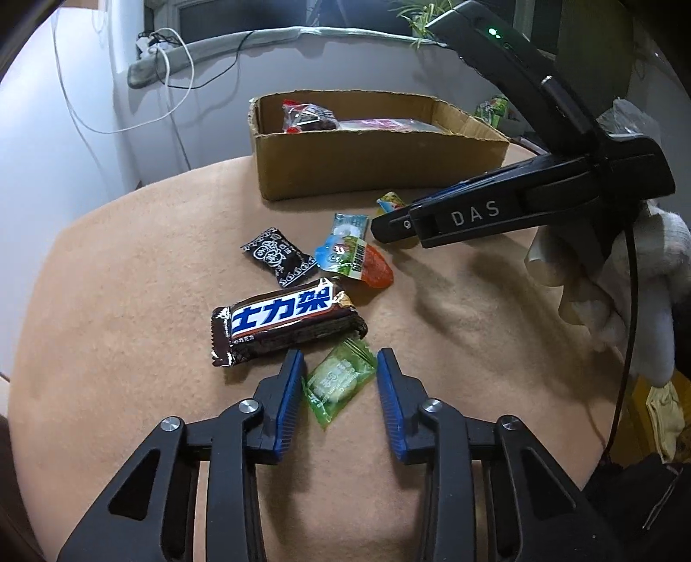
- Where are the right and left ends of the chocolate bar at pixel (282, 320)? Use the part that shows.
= (359, 299) and (206, 341)
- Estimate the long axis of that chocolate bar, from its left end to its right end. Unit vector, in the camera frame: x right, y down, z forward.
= x=0.94, y=-0.25, z=0.22
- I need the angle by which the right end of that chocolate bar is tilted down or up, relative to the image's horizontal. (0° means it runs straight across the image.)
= up by 15 deg
